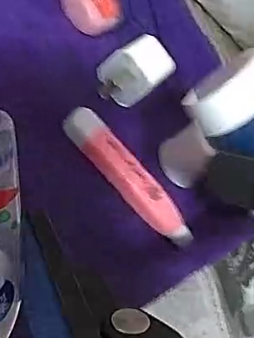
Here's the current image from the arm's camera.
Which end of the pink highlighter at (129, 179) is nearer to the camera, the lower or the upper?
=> Upper
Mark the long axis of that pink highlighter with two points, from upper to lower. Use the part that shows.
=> (70, 114) and (186, 245)
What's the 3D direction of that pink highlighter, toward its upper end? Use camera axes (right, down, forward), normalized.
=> (-0.66, -0.73, -0.18)
